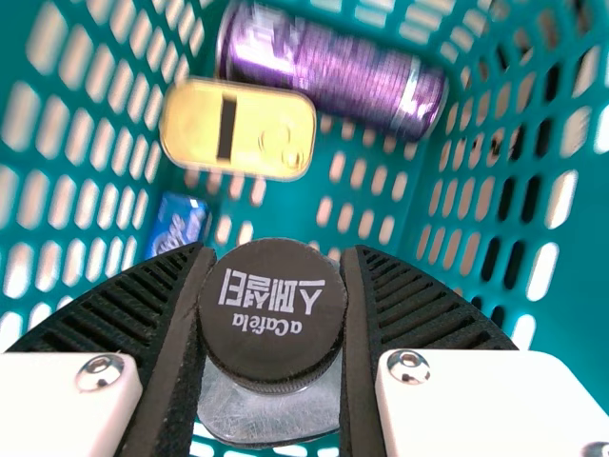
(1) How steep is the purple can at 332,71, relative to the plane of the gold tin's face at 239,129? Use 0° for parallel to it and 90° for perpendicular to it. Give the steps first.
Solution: Ends: right 441,112; left 220,29
Axis, left to right (right, down, forward): (0.94, 0.32, 0.09)
Other normal: (0.08, 0.07, -0.99)
Result: 0 degrees
